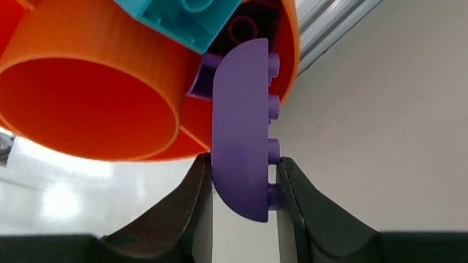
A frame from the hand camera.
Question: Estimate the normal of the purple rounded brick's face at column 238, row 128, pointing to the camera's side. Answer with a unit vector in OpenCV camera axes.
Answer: [-0.06, 0.03, -1.00]

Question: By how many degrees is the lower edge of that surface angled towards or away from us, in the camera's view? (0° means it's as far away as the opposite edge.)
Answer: Away by 1°.

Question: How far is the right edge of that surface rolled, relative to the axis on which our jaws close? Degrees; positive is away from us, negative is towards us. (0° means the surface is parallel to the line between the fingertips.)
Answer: -1

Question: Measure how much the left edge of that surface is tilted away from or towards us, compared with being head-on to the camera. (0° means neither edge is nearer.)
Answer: Away by 3°.

